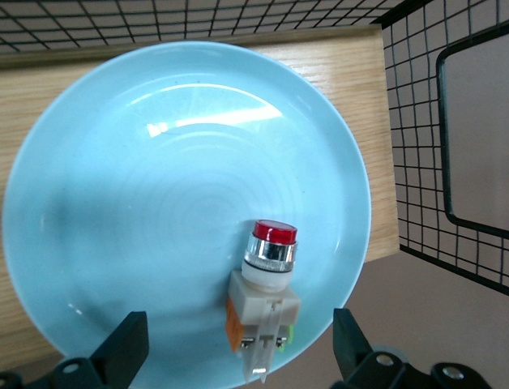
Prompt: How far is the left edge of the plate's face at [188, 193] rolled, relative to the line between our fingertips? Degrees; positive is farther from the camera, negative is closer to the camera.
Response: -15

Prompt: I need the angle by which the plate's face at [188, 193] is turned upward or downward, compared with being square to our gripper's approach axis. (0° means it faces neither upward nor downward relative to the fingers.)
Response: 4 deg downward

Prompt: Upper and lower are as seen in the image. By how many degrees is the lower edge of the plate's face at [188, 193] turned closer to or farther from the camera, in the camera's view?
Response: 8 deg farther from the camera

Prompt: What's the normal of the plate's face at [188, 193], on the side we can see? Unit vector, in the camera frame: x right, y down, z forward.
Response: [0.24, 0.14, -0.96]

